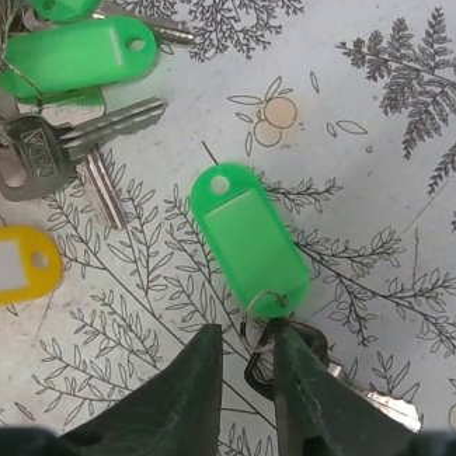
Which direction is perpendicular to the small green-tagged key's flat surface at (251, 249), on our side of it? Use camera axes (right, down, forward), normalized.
[-0.14, -0.16, -0.98]
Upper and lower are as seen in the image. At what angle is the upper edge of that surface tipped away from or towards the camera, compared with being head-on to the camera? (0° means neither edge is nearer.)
7° away
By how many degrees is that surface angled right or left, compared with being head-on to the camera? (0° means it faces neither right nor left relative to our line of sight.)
6° left
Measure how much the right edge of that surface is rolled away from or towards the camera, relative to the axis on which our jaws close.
5° towards
